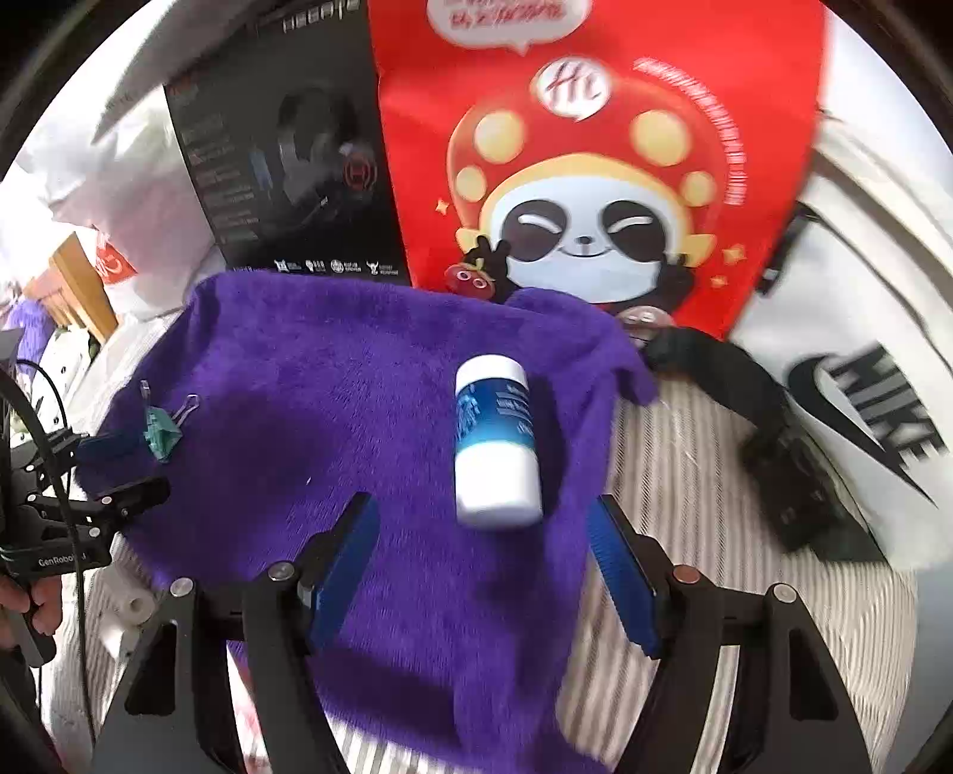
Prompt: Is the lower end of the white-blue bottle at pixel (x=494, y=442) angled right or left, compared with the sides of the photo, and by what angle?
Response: 4° right

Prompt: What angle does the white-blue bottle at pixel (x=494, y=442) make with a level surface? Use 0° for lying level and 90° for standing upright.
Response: 1°

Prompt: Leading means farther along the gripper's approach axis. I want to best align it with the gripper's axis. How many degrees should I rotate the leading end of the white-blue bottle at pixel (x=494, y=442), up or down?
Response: turn it 42° down

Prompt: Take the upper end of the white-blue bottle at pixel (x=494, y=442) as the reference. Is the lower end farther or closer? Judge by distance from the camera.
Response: closer

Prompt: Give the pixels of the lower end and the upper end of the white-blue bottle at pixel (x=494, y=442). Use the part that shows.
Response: (x=500, y=529) and (x=487, y=354)

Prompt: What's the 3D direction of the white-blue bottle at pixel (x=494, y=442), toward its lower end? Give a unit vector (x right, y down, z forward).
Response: (0.04, 0.81, -0.59)

